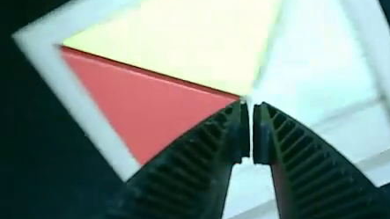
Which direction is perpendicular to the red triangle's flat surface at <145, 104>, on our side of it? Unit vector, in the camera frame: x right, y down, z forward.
x=-0.11, y=0.47, z=-0.88
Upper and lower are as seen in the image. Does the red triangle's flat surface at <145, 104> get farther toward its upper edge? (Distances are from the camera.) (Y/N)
N
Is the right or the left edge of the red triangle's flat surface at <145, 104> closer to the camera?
right
